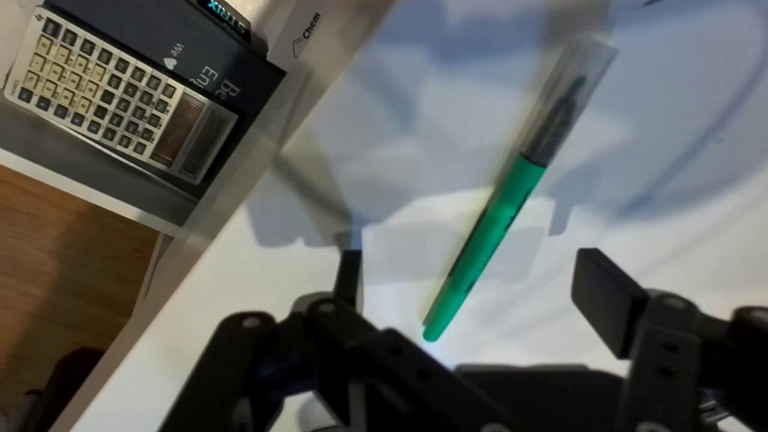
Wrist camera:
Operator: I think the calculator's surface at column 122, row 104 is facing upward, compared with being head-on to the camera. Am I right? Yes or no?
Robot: no
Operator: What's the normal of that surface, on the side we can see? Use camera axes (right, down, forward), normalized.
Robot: [0.22, 0.54, -0.81]
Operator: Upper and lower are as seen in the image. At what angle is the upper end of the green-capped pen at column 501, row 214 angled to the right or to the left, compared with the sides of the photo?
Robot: to the right by 31°
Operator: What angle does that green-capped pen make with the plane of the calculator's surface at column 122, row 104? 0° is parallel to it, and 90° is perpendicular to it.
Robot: 2°
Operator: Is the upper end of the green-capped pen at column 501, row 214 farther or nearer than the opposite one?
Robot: nearer
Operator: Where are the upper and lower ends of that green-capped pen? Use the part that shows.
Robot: column 585, row 77 and column 424, row 339
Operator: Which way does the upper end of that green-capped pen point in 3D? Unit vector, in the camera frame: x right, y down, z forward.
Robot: [0.36, -0.80, -0.48]
